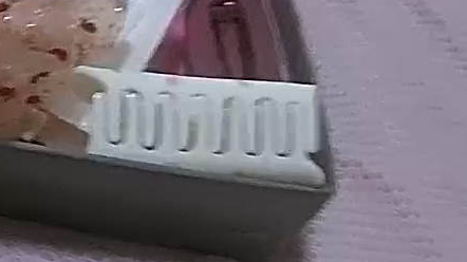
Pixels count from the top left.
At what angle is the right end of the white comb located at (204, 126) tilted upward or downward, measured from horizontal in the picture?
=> Downward by 7 deg
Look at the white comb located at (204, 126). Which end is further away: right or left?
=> The right end
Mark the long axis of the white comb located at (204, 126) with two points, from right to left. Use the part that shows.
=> (329, 143) and (76, 111)
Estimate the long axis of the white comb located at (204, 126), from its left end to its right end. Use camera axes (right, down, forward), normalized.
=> [0.95, 0.11, 0.31]
